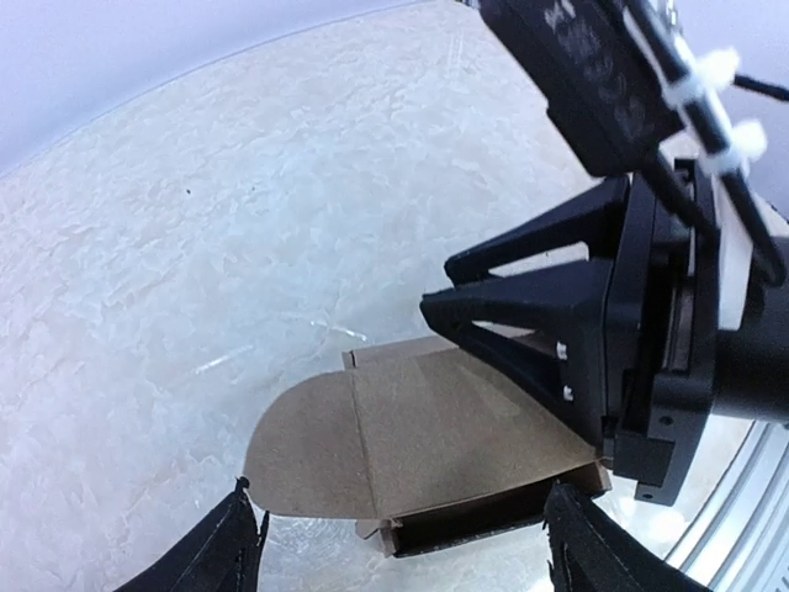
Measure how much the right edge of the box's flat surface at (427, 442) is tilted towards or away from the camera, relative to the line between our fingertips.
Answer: towards by 1 deg
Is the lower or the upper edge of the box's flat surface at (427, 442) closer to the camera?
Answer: lower
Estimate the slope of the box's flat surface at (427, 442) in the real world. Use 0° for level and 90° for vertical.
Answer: 10 deg
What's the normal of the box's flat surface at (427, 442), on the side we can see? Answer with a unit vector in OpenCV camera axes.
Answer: [-0.04, -0.66, -0.75]
